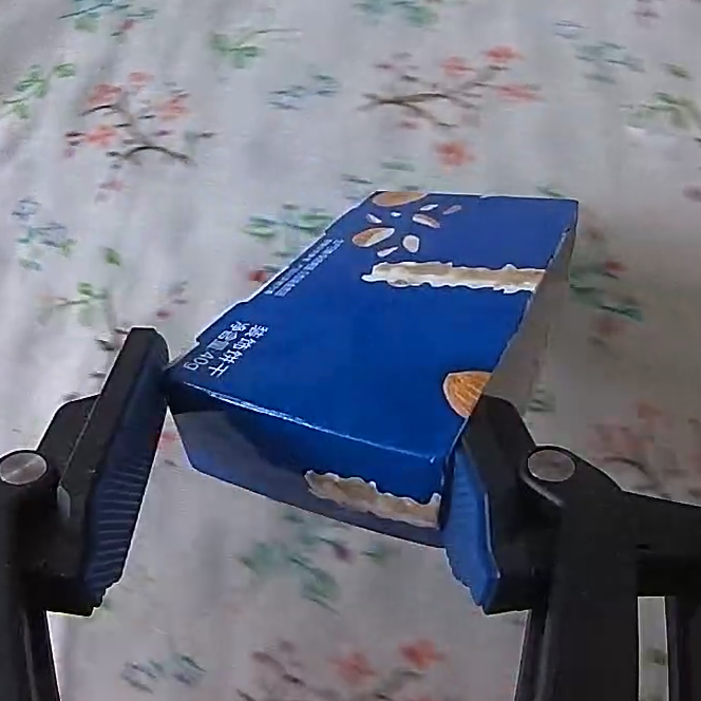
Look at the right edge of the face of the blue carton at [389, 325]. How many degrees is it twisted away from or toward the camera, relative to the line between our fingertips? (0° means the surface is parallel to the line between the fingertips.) 7 deg toward the camera
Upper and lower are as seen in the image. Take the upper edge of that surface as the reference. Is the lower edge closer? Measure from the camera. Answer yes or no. yes
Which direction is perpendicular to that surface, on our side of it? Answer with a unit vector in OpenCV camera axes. (-0.06, -0.81, -0.58)
